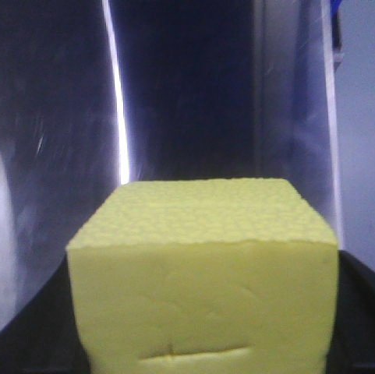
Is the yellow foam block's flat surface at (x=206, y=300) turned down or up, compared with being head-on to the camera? down
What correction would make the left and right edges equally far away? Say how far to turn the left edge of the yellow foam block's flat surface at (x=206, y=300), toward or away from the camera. turn it away from the camera by 4 degrees
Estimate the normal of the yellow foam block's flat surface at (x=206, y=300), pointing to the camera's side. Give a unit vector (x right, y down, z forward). [0.01, 0.26, -0.97]
